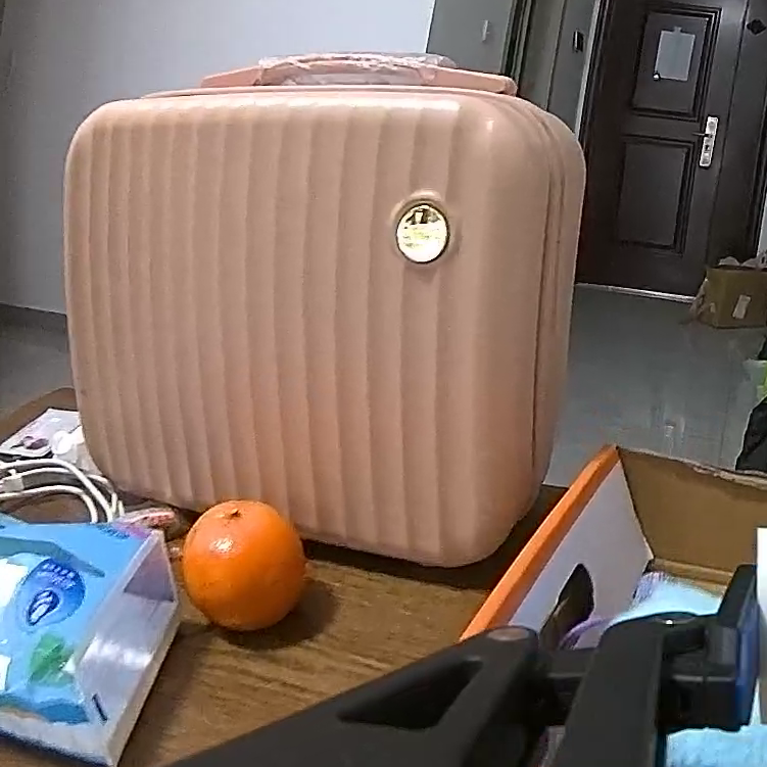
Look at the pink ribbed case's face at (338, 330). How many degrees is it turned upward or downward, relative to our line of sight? 16° down
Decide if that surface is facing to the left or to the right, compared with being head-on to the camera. left
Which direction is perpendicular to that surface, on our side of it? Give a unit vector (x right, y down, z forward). (-0.41, 0.30, -0.86)
